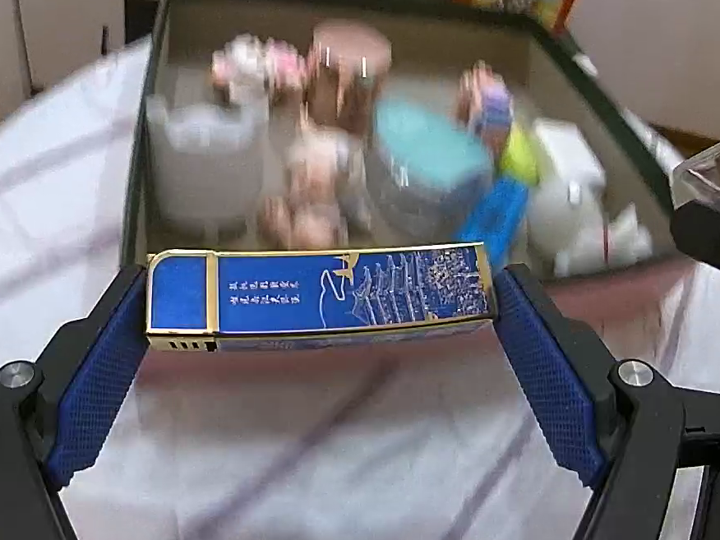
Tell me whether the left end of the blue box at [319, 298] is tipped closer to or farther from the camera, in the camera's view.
Closer

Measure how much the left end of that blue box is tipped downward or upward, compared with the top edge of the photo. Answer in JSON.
{"direction": "down", "degrees": 3}

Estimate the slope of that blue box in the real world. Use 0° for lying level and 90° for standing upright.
6°

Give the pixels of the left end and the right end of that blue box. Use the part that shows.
[145, 300] and [493, 282]

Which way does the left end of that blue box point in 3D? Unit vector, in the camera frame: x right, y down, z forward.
x=-0.98, y=0.06, z=-0.21

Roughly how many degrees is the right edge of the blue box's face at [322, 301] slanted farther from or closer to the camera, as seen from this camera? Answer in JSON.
{"direction": "farther", "degrees": 7}

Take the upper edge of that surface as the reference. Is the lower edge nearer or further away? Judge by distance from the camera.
Nearer

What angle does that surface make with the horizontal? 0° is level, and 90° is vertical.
14°

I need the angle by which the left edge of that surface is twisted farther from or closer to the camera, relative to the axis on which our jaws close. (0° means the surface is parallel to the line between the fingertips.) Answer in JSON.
{"direction": "closer", "degrees": 6}

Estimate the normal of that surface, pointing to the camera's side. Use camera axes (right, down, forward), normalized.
x=0.18, y=-0.37, z=-0.91

